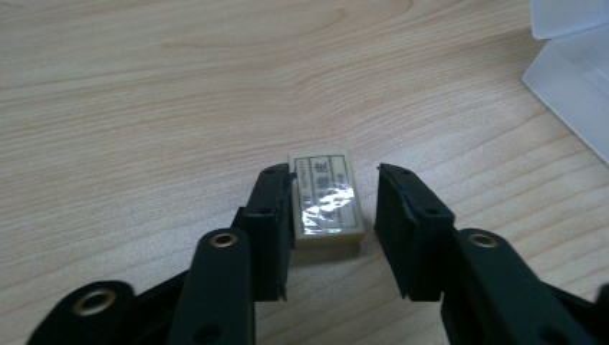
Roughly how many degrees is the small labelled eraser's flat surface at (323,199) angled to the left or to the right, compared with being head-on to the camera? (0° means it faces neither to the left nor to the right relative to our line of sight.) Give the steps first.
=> Normal (right, down, forward): x=0.03, y=-0.51, z=-0.86
Result: to the right by 5 deg
